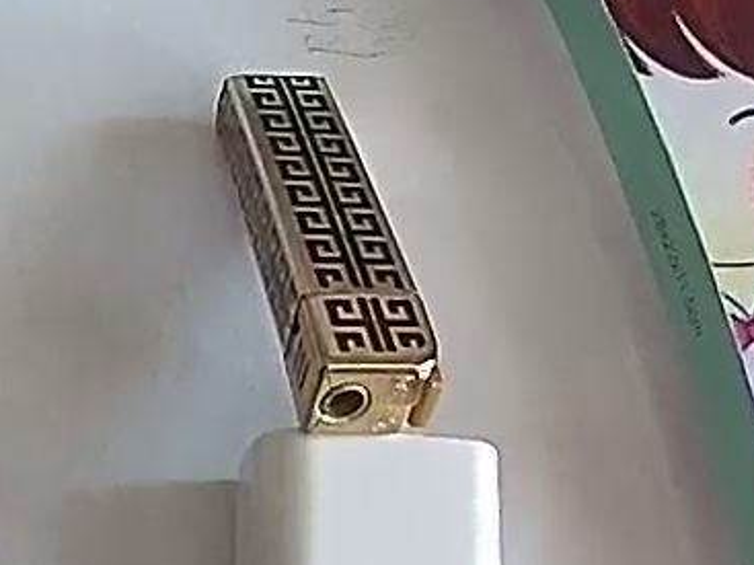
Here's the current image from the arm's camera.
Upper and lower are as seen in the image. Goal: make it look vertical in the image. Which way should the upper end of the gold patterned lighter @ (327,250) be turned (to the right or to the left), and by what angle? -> Turn it right by 19 degrees
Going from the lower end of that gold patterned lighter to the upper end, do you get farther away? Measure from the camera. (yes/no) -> Yes
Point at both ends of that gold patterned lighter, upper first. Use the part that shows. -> (260,64) and (388,438)
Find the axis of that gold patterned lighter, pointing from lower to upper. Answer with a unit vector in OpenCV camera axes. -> [-0.26, -0.68, 0.68]
